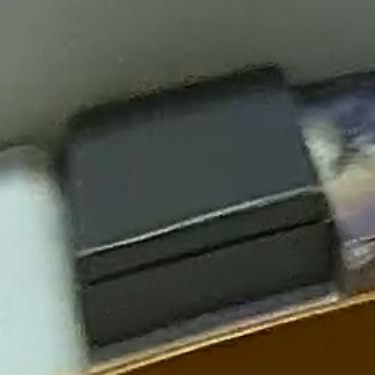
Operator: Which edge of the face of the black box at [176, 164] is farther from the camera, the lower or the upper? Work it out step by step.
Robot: Normal (right, down, forward): [-0.10, -0.80, -0.59]
Result: Upper
